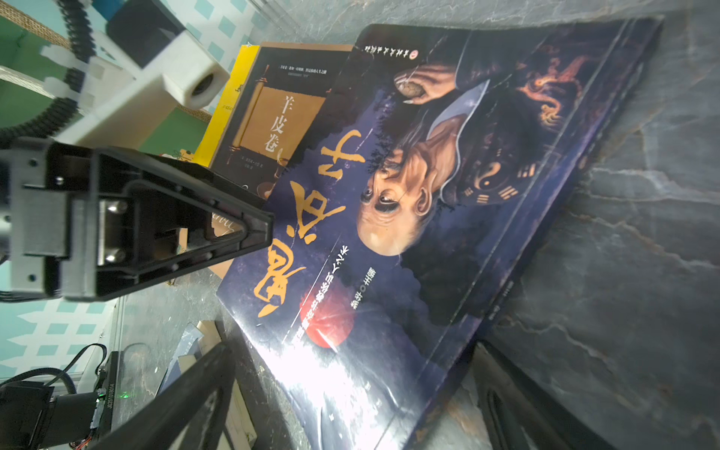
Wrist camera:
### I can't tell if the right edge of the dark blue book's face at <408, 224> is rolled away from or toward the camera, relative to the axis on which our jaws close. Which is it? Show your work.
Normal (right, down, forward): x=-0.52, y=-0.28, z=-0.81
Line between the fingertips: x=1.00, y=0.01, z=0.02
Result: Toward the camera.

